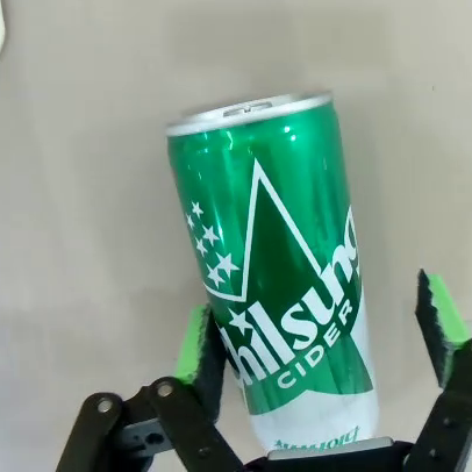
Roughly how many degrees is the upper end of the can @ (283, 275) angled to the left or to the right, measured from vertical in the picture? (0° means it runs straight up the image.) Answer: To the left by 11°
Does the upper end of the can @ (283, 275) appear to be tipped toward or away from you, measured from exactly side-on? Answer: Toward me
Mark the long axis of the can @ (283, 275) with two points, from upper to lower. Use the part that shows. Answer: (249, 101) and (320, 450)
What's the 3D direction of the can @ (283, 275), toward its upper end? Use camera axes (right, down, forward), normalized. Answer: (-0.21, -0.94, -0.28)
